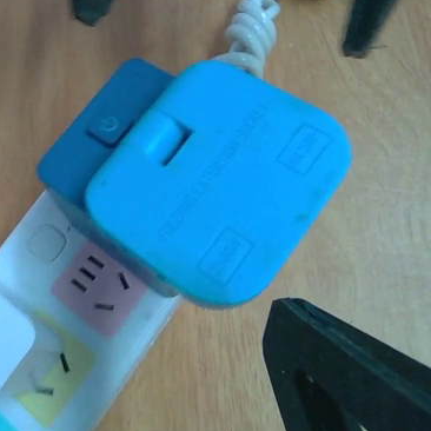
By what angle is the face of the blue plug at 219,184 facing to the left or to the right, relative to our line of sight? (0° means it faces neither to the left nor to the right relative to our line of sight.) 5 degrees right
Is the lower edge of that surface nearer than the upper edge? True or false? true
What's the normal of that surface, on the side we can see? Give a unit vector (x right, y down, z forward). [0.08, -0.30, -0.95]
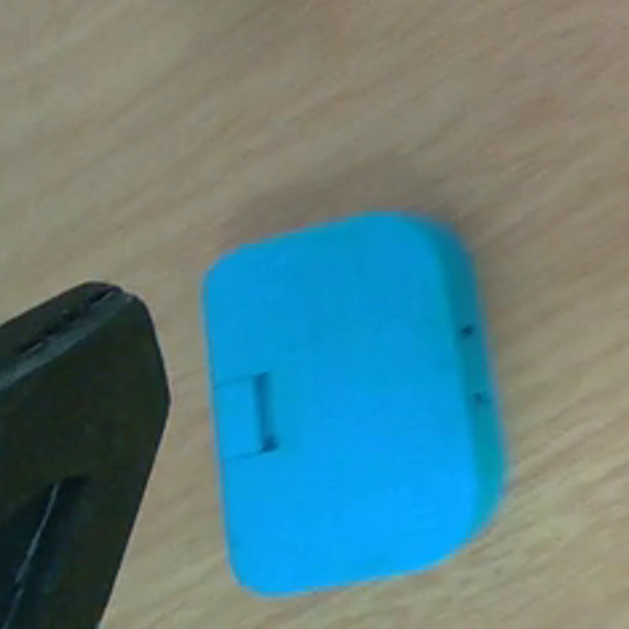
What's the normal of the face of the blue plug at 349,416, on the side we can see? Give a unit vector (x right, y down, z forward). [-0.46, 0.00, -0.89]
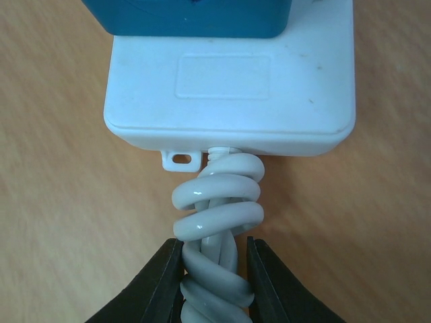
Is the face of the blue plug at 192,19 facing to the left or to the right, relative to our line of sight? left
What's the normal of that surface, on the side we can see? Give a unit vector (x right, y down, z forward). [-0.09, 0.99, -0.14]
